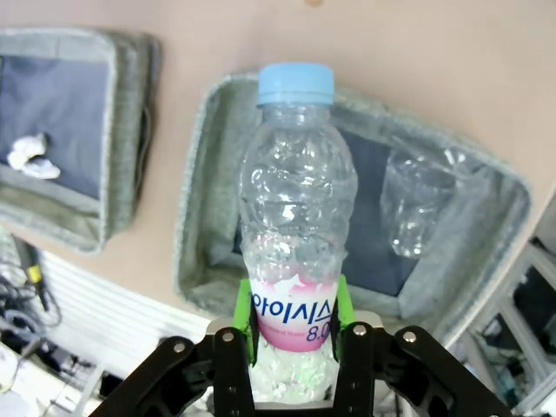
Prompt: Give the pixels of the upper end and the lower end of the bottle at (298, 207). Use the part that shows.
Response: (298, 63) and (295, 351)

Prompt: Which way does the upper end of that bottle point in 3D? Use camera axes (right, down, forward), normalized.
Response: (0.00, -0.99, -0.13)

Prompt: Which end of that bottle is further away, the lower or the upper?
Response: Lower

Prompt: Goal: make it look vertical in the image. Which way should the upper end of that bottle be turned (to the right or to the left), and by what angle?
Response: Turn it 1 deg left

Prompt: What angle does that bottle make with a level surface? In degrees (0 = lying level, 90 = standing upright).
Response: 14 deg

